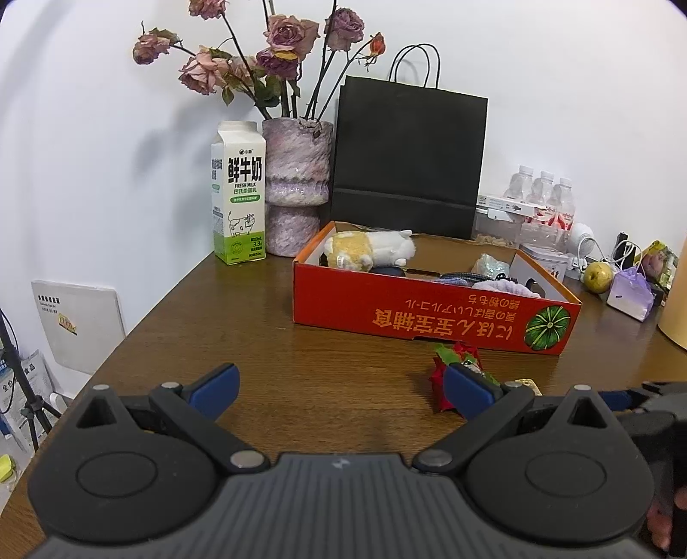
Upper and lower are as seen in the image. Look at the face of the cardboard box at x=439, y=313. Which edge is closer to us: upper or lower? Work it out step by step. Normal (right, down, forward): x=-0.15, y=0.40, z=-0.91
Result: the upper edge
